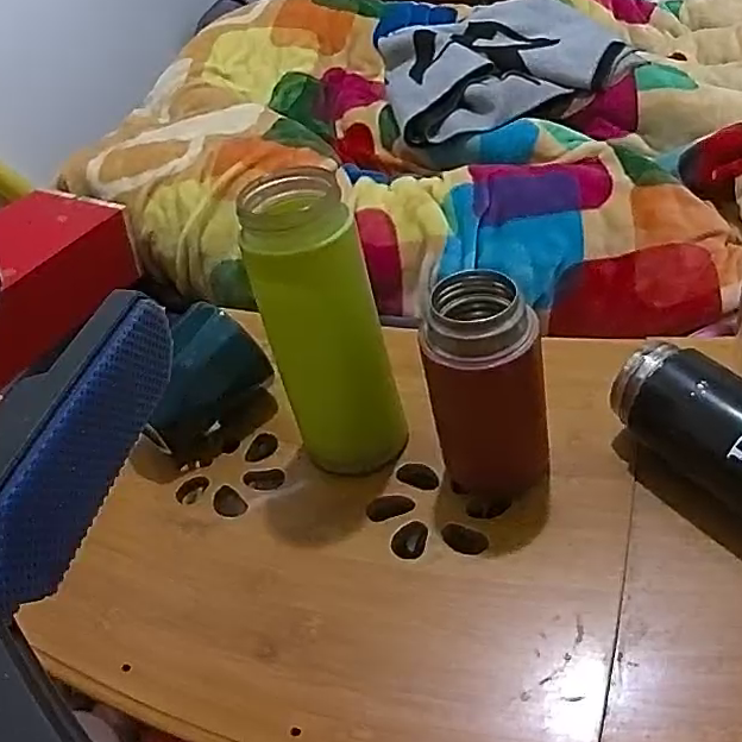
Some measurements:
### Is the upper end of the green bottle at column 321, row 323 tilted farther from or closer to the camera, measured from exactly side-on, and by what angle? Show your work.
Ends: upper column 285, row 171; lower column 363, row 473
Axis, lower to upper (right, down, forward): (-0.17, -0.77, -0.62)
Result: Closer by 35 degrees.

